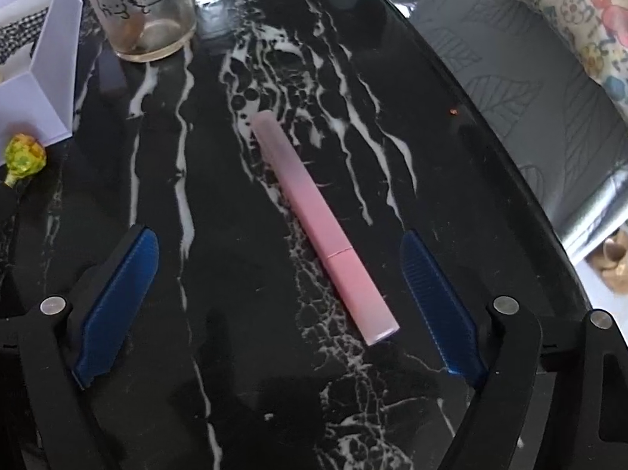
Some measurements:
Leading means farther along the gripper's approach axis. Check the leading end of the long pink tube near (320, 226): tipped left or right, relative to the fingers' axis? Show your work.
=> Ends: upper (257, 113); lower (384, 338)
Axis, lower to upper (right, down, forward): [-0.44, -0.81, 0.40]
Fingers: [-0.09, -0.52, 0.85]
Result: Left.
